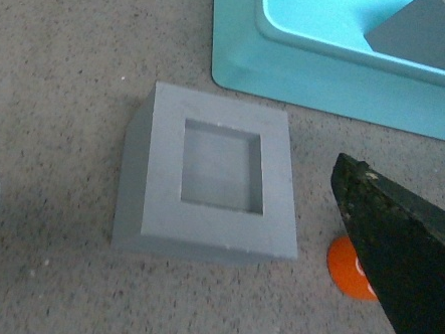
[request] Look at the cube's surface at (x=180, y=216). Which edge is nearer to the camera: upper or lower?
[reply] lower
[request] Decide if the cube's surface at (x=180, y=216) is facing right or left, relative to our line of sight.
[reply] right
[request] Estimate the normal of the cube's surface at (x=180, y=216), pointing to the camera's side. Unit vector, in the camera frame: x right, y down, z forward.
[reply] [0.45, -0.29, -0.85]
